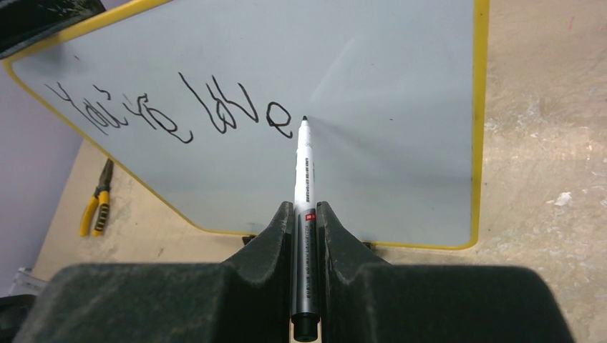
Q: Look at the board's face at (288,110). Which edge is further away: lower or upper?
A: lower
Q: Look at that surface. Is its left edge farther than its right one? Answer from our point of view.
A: yes
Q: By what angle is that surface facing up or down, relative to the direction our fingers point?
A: down by 8°
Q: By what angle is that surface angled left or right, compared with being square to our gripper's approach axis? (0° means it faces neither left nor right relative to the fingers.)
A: left by 15°
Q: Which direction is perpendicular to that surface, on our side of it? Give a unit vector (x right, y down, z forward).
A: x=-0.27, y=0.78, z=-0.57
